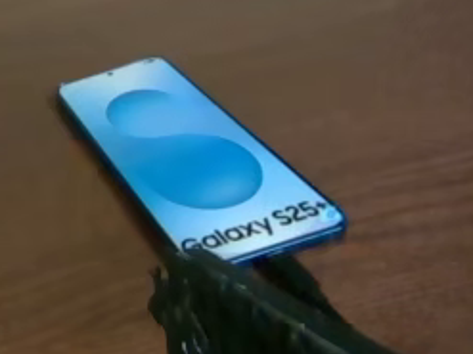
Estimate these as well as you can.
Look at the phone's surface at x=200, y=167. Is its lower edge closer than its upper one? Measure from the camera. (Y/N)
Y
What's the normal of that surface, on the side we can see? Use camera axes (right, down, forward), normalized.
[0.06, -0.73, -0.68]
